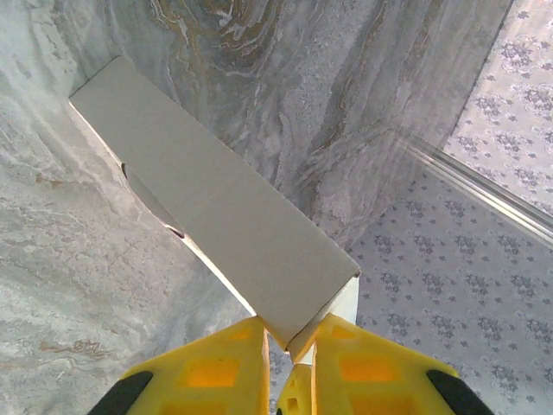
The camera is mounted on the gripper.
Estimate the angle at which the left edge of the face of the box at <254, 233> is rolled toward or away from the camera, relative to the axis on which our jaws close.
7 degrees away
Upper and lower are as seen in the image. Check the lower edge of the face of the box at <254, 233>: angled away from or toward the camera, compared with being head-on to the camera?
Toward
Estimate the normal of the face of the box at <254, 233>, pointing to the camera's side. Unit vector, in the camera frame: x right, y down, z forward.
x=-0.14, y=-0.38, z=-0.91
